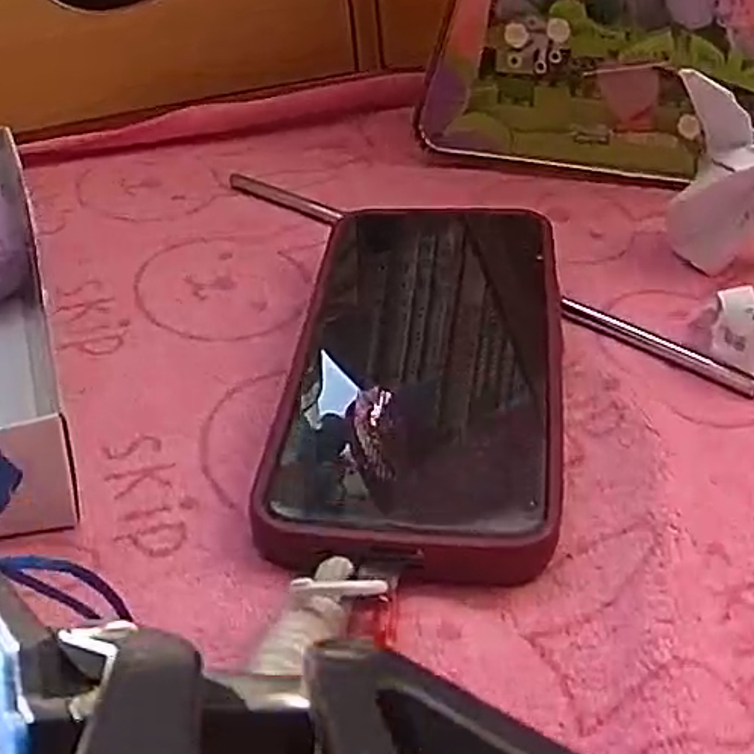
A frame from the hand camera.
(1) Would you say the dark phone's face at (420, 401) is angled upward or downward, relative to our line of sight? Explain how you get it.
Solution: Normal (right, down, forward): [-0.02, -0.82, -0.58]
Result: upward
